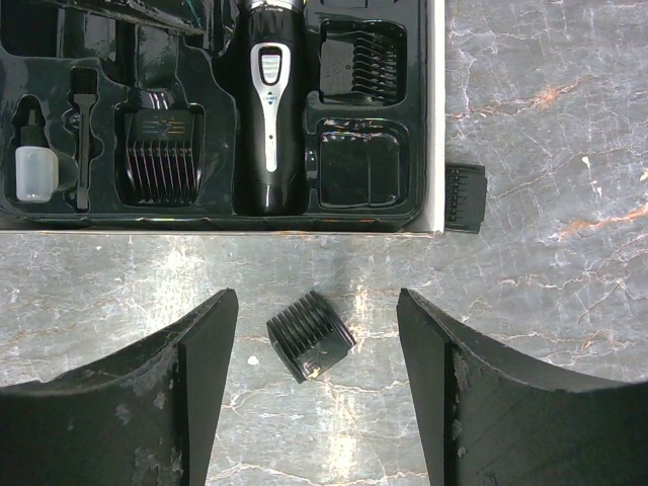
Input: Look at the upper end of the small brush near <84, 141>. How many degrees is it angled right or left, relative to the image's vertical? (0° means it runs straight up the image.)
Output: 1° right
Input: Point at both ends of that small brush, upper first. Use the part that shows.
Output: <85, 67> and <82, 210>
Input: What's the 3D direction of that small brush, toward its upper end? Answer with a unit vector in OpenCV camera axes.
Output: [0.01, -1.00, 0.01]
